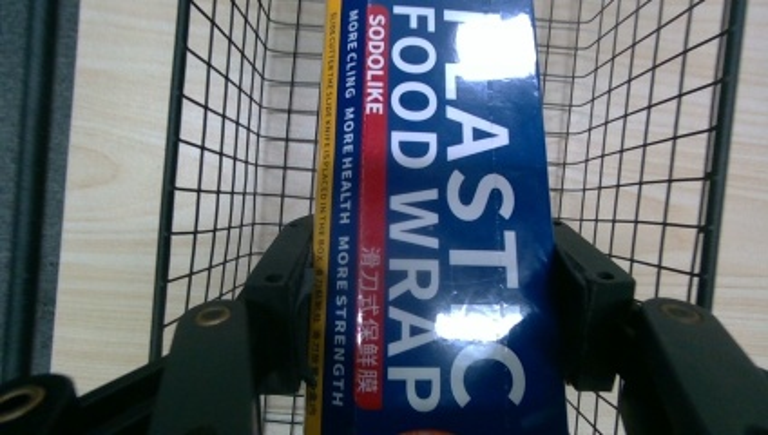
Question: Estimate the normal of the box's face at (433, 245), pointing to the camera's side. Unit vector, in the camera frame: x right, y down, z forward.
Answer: x=0.05, y=-0.20, z=-0.98

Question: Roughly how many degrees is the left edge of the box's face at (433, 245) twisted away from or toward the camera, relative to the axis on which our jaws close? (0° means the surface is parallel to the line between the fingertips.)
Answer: Toward the camera by 3 deg

